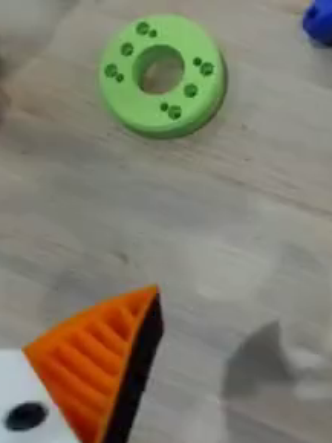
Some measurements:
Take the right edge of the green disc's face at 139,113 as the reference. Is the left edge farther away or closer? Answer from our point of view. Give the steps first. Normal (right, down, forward): [-0.27, -0.20, -0.94]
Result: Farther away.
